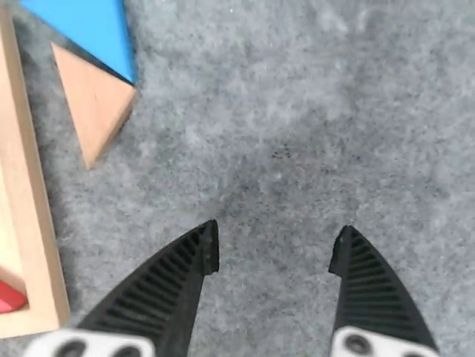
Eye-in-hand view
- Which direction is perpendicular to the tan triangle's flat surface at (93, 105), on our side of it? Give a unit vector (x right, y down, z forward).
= (0.03, 0.02, -1.00)
